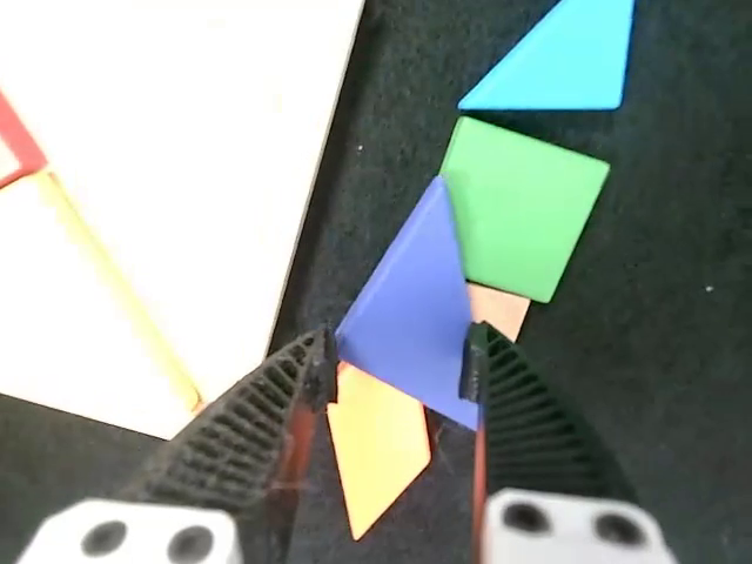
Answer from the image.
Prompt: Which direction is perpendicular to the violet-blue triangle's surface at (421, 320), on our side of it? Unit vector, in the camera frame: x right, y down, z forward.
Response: (0.05, 0.35, -0.94)

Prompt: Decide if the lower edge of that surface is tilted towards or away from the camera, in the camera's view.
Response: away

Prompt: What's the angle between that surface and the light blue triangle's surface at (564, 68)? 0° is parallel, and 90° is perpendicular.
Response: 4 degrees

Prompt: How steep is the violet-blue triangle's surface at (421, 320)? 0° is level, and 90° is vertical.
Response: 3 degrees

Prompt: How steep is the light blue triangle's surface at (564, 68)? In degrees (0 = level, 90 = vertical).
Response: 2 degrees

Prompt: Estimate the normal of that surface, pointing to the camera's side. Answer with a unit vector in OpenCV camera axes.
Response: (-0.02, 0.34, -0.94)

